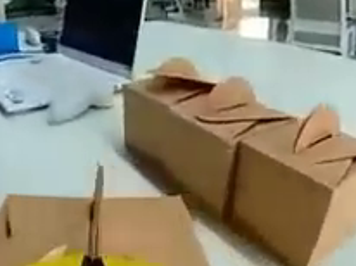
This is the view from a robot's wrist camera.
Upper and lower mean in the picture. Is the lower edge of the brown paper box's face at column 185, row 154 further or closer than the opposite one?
Further.
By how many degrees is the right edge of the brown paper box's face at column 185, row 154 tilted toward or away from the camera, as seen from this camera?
56 deg toward the camera.
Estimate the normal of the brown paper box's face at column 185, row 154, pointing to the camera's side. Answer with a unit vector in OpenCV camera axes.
x=-0.82, y=0.20, z=-0.54
